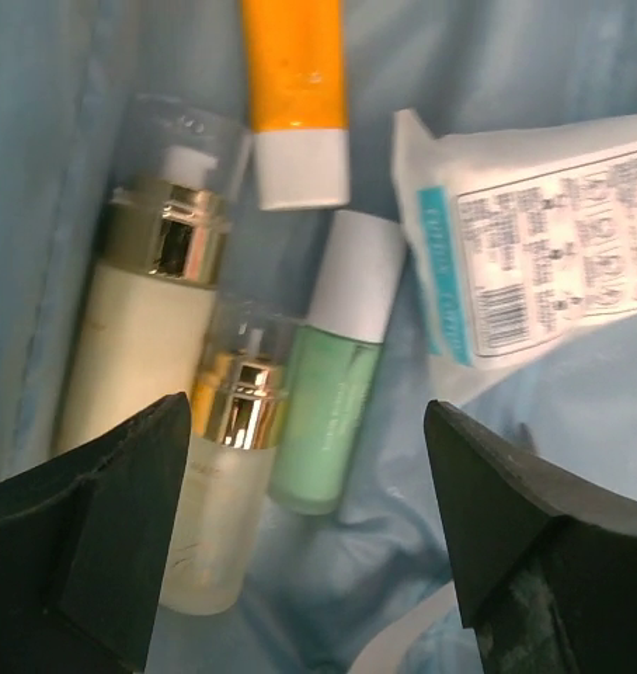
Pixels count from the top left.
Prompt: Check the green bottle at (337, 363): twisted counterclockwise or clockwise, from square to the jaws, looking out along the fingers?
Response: clockwise

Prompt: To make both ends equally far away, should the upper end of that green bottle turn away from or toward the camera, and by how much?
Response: turn it 11° away from the camera

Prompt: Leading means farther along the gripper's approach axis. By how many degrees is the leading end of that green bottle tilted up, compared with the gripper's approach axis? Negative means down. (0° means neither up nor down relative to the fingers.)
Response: 49

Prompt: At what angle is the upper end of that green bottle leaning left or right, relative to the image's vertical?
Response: 13° right

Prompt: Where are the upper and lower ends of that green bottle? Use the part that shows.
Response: (371, 215) and (302, 512)

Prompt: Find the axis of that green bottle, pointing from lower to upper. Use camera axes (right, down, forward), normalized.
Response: [0.22, -0.97, -0.14]

